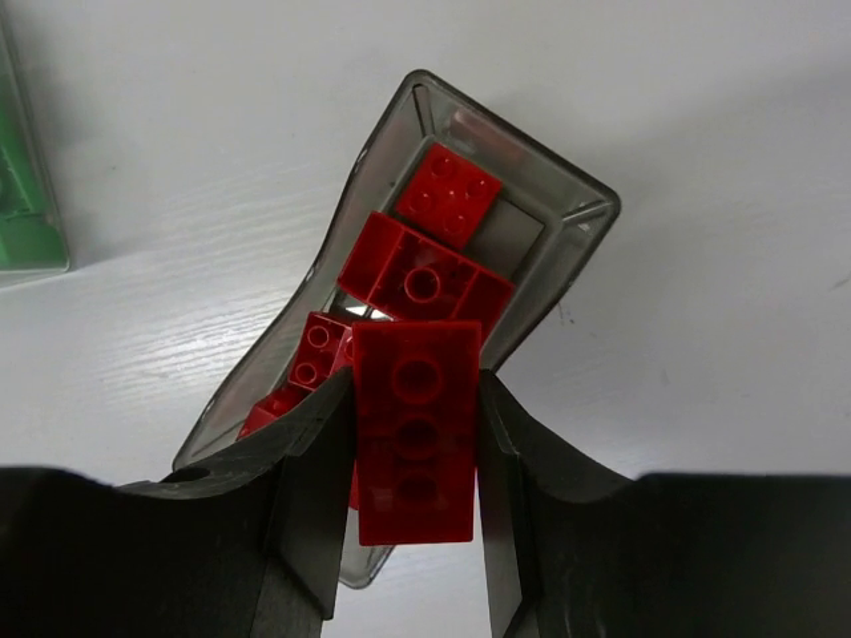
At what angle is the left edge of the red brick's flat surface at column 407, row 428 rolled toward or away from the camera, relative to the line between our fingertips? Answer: 3 degrees toward.
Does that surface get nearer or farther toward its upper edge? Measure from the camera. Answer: Nearer.
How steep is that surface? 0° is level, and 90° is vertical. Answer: 8 degrees.
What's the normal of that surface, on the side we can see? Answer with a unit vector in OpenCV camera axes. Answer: (0.01, 0.21, -0.98)
